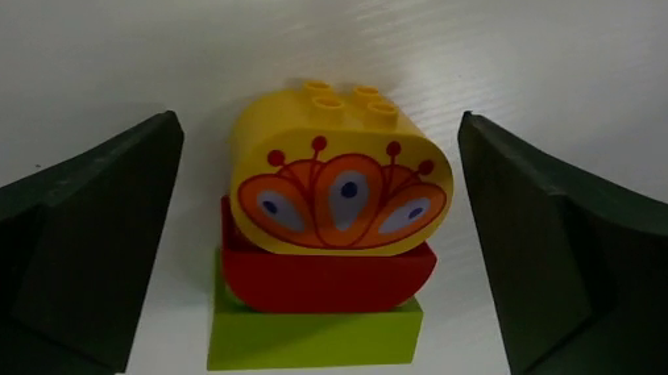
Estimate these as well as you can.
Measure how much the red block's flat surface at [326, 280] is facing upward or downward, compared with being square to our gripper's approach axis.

34 deg up

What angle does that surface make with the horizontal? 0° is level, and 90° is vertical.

1 deg

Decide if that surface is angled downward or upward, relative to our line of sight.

down

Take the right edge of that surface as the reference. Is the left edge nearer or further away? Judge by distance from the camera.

nearer

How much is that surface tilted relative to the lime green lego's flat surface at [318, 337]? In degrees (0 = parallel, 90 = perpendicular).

2 deg

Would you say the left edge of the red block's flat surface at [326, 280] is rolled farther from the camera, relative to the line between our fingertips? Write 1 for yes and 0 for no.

0

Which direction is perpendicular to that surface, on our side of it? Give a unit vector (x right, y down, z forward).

x=0.21, y=0.49, z=-0.85

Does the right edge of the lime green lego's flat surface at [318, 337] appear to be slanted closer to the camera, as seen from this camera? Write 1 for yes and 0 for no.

0

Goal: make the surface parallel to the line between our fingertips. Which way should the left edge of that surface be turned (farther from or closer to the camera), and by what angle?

turn it 14 deg farther from the camera

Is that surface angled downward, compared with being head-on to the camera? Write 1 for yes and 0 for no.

1

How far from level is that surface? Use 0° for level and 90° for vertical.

1 deg

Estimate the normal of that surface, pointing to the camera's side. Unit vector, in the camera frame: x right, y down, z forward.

x=0.23, y=0.46, z=-0.86

